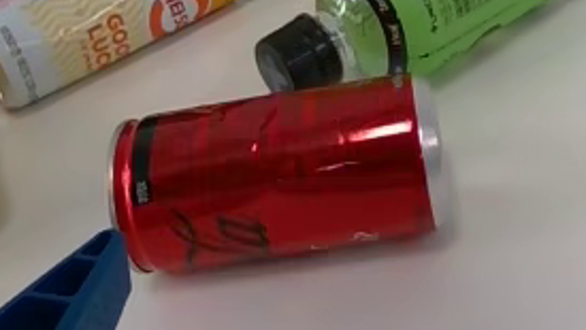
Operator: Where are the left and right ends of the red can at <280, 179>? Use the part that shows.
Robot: <110, 210> and <440, 149>
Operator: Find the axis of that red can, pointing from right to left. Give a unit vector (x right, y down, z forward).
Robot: (-0.97, 0.17, 0.17)
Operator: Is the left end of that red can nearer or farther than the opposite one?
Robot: Farther.
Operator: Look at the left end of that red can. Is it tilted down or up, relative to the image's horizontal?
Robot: Down.
